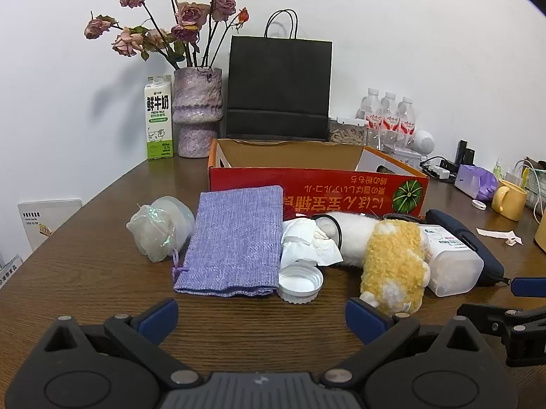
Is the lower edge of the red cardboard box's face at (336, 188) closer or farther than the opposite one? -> Farther.
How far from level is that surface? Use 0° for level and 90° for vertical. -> 88°.
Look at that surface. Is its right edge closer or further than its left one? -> Further.
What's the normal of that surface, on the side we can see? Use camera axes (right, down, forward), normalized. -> (0.17, 0.42, -0.89)
